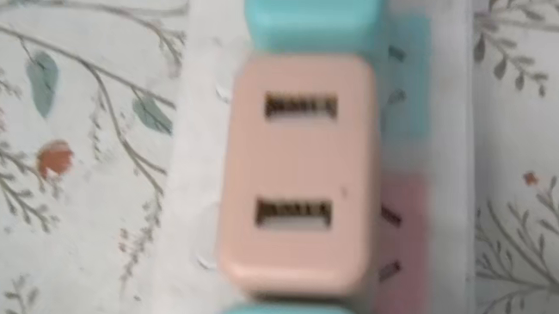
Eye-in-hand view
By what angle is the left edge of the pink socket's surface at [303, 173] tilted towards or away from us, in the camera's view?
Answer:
8° away from us
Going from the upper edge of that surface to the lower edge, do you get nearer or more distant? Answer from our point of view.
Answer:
Nearer
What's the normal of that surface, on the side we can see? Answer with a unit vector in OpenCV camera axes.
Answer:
[-0.17, -0.38, -0.91]
